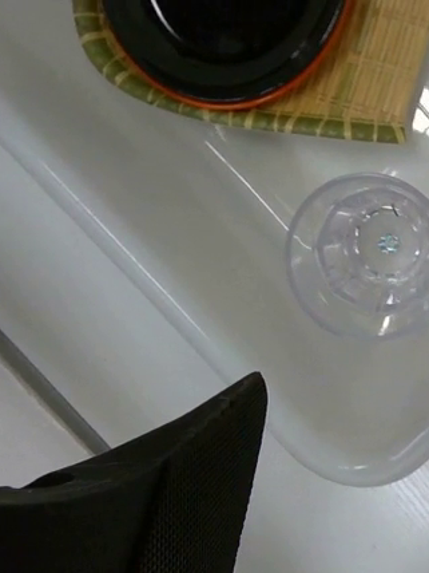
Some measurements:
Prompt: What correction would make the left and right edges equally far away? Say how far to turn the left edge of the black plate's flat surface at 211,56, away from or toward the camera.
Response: turn it toward the camera by 25 deg

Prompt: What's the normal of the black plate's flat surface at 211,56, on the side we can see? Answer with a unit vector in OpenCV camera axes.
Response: (-0.41, 0.12, -0.90)

